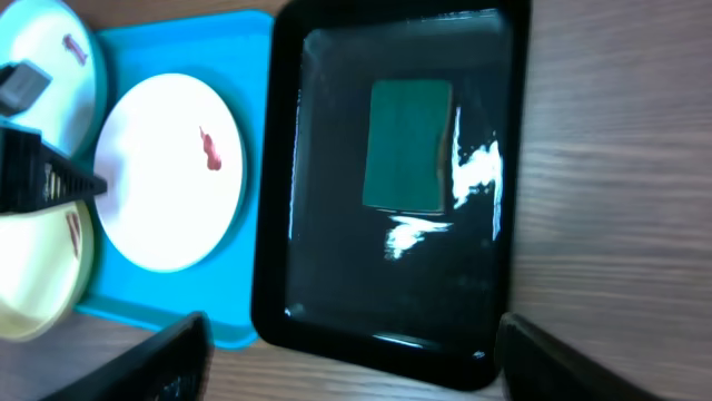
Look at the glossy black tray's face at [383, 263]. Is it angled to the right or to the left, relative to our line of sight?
left

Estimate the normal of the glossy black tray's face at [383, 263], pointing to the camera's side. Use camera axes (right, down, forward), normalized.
(-0.33, -0.03, -0.94)

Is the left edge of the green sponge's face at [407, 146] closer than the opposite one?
no

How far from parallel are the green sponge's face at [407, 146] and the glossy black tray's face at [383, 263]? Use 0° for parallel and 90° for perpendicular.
1°

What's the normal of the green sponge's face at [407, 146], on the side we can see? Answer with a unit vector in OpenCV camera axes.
(-0.34, -0.04, -0.94)

